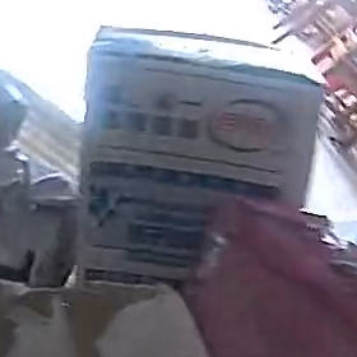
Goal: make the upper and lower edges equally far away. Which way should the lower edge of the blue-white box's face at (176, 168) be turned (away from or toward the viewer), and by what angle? turn it toward the viewer by 20 degrees
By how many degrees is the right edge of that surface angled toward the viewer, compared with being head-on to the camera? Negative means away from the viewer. 1
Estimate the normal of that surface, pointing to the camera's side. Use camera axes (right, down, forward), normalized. x=-0.01, y=0.36, z=-0.93
